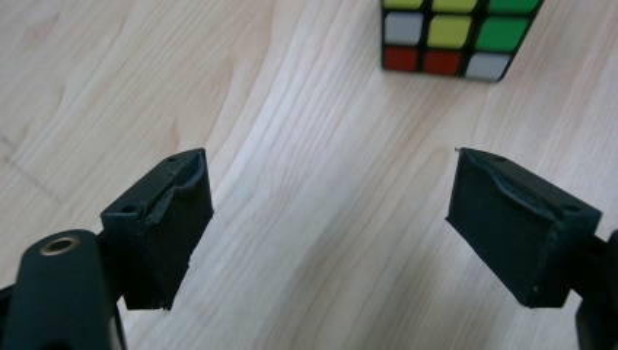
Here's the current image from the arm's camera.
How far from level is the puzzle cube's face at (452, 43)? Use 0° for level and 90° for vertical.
84°

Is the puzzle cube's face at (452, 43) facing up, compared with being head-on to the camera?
no

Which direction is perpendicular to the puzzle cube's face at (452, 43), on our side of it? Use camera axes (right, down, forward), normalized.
x=-0.28, y=0.87, z=-0.40

